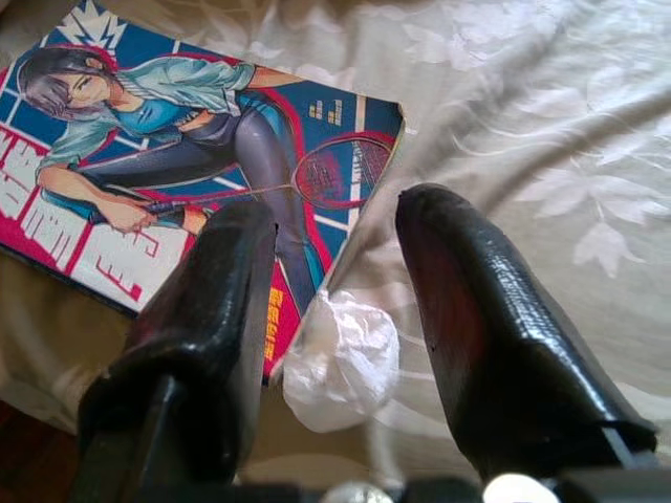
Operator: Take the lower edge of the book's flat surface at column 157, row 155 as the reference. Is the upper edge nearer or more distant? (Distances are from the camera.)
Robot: More distant.
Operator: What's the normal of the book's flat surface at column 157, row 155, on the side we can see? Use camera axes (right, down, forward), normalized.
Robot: [0.03, -0.45, -0.89]
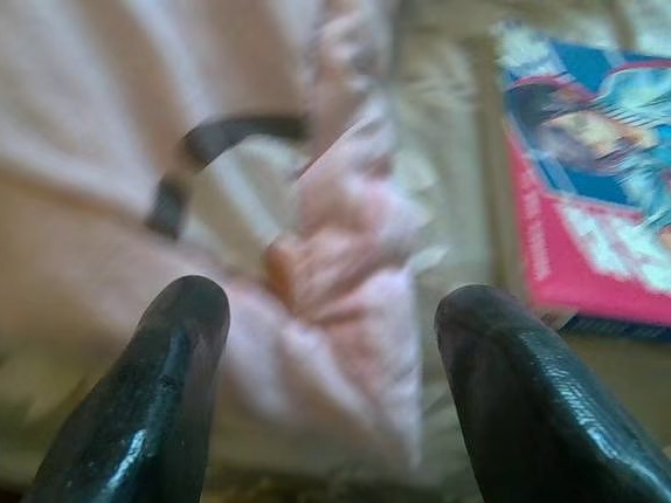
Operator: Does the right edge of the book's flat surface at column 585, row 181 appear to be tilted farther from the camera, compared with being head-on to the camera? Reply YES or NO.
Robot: YES
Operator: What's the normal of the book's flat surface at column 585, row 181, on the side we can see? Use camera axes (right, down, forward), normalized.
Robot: [0.21, -0.47, -0.86]
